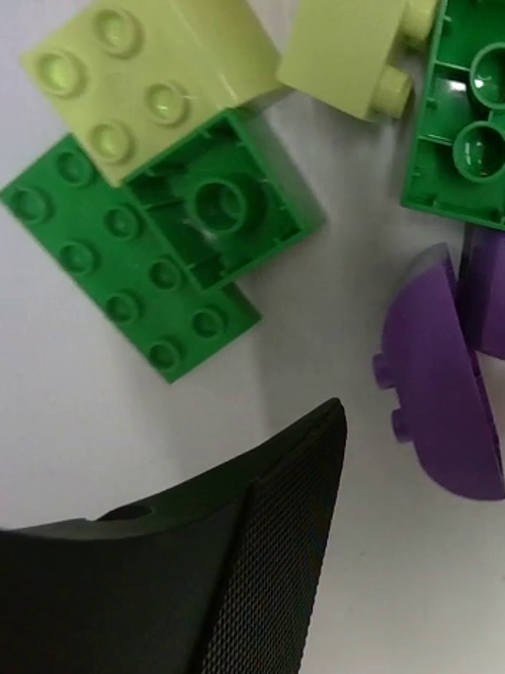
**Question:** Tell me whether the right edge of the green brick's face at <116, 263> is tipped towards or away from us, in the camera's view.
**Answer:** Towards.

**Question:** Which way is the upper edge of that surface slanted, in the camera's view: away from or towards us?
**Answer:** Towards.

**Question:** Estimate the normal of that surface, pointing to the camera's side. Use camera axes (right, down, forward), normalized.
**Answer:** x=-0.33, y=0.34, z=-0.88

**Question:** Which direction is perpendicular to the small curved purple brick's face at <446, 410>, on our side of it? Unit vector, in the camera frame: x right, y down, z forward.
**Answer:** x=-0.34, y=0.37, z=-0.87

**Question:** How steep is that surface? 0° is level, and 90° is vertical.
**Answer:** 3°.

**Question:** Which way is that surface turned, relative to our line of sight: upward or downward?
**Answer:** Down.

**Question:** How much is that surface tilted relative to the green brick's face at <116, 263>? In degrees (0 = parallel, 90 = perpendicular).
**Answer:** 2°.

